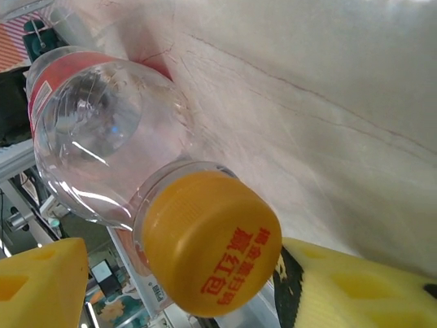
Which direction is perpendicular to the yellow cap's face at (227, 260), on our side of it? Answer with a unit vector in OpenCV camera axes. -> [0.45, 0.35, -0.82]
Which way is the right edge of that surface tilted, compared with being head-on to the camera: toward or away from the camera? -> Away from the camera.
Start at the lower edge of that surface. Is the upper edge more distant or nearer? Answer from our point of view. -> Nearer.
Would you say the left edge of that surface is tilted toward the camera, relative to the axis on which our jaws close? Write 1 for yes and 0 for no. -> 1
